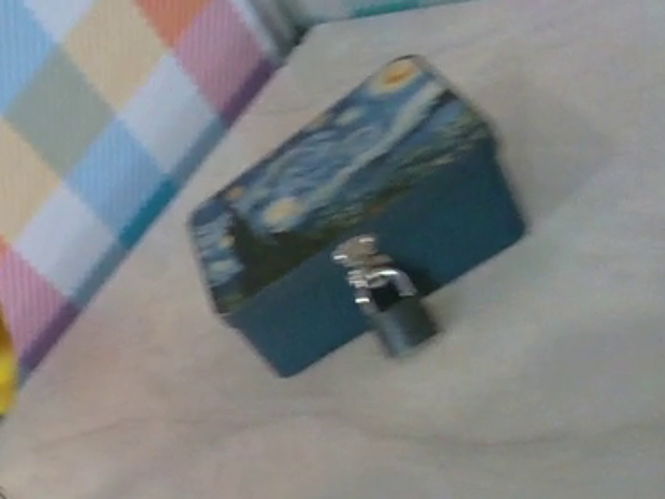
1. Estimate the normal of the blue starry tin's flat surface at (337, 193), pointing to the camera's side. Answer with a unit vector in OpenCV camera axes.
x=-0.46, y=-0.65, z=-0.60
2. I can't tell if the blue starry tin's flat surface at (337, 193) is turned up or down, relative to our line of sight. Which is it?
Up
